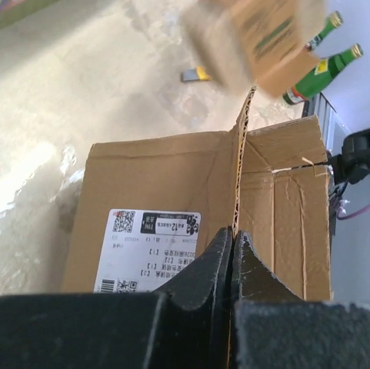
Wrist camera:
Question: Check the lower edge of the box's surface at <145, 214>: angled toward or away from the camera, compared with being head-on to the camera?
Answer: toward

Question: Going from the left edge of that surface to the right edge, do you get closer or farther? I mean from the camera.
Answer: closer

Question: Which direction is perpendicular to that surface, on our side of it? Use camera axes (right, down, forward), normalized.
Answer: [-0.58, -0.32, -0.75]

